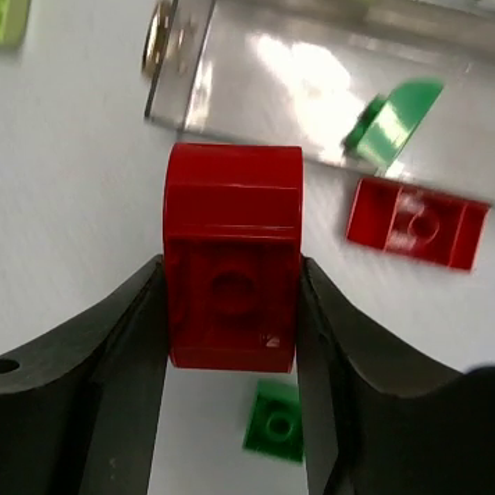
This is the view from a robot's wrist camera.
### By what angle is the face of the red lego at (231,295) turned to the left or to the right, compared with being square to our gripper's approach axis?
To the left by 3 deg.

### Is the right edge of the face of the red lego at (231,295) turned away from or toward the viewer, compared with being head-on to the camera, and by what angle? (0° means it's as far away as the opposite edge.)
Toward the viewer by 5 deg.

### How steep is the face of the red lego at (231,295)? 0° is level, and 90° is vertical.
15 deg.

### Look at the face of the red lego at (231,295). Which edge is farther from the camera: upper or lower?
The lower edge.

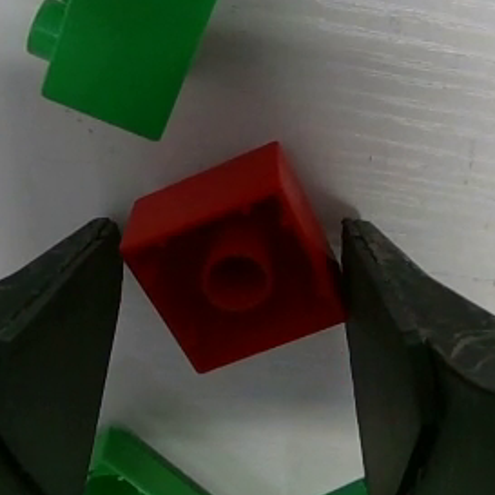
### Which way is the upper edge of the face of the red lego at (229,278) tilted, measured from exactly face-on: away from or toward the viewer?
Toward the viewer.

